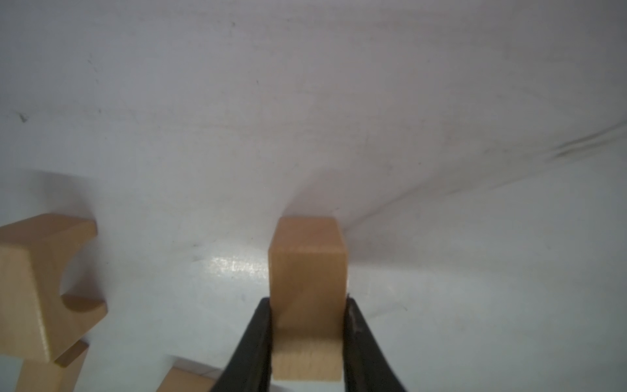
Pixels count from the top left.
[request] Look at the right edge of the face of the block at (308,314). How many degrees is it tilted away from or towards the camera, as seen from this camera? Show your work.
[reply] Normal (right, down, forward): (0.00, 0.25, -0.97)
Result: 2° towards the camera
